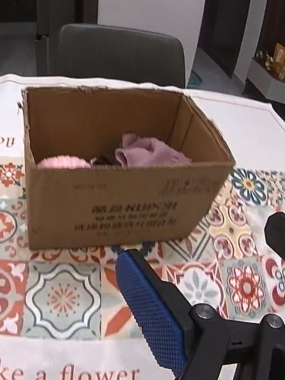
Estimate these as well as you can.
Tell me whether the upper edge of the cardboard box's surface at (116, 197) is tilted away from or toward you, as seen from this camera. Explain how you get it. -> Normal (right, down, forward): (0.28, 0.76, -0.59)
Result: toward
